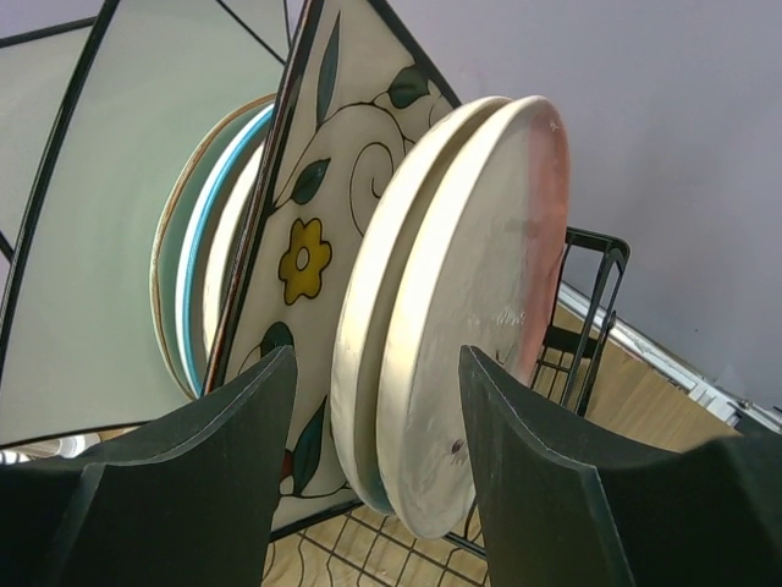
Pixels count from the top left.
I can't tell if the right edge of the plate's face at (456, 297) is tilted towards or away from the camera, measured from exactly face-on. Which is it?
Away from the camera.
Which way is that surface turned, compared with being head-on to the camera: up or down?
Down.
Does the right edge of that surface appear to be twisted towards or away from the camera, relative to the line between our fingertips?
Away from the camera.
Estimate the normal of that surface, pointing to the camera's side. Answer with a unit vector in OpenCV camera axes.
x=0.87, y=0.23, z=-0.43
